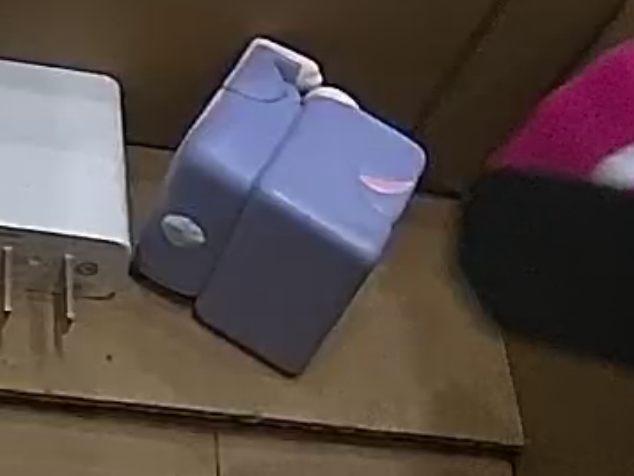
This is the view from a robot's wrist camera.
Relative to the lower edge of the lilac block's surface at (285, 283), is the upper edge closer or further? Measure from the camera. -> Closer
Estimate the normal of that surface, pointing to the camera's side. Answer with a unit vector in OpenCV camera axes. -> [-0.30, 0.59, -0.74]
